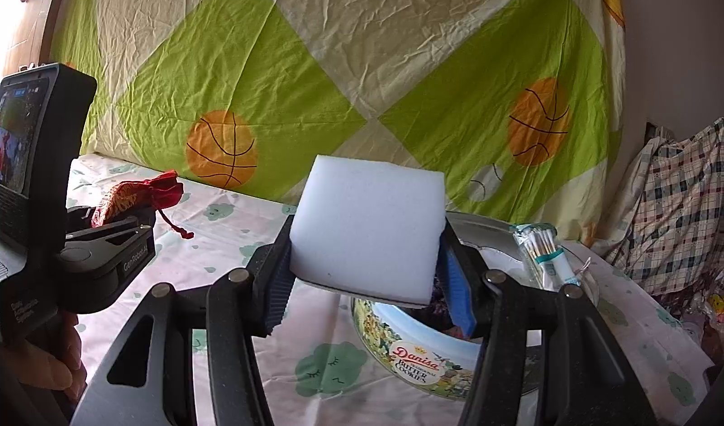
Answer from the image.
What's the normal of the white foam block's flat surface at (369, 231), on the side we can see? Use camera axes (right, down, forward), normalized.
x=-0.07, y=-0.42, z=-0.91
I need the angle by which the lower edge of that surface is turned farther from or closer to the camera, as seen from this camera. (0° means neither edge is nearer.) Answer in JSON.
{"direction": "closer", "degrees": 21}
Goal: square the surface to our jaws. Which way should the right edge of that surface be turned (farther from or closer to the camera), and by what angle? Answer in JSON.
{"turn": "farther", "degrees": 4}
